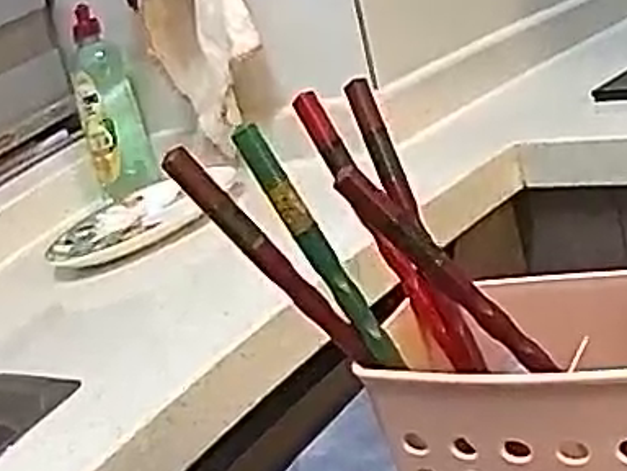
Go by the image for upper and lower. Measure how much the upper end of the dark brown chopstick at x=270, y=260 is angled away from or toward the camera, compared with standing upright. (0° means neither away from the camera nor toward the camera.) 3 degrees toward
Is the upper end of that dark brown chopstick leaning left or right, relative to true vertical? Left
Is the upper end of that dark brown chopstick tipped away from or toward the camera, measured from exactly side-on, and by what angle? 19 degrees toward
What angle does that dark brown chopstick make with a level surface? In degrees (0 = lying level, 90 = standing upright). 66 degrees
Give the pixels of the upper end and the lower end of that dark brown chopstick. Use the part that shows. x=168, y=153 and x=375, y=366
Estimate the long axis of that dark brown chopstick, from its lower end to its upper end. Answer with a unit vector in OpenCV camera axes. (-0.66, -0.68, -0.34)
